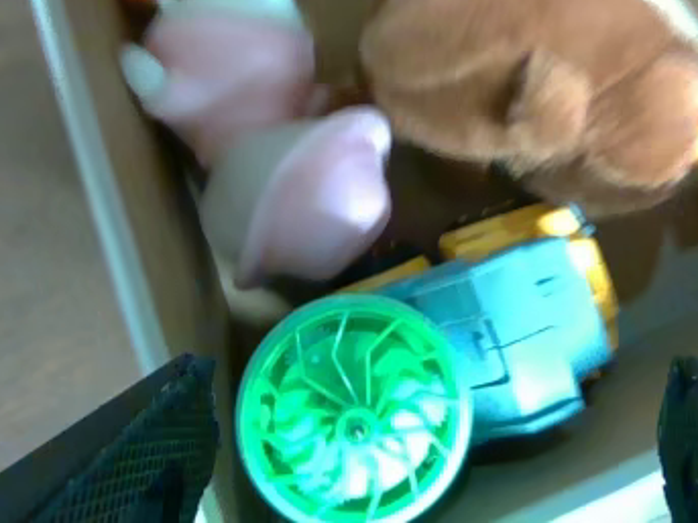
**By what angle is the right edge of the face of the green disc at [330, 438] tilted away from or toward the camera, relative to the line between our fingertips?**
toward by 1 deg

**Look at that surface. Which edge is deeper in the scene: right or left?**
left

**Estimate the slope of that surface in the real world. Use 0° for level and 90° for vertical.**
10 deg

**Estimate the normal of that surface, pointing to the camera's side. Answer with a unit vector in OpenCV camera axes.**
(-0.12, -0.07, -0.99)

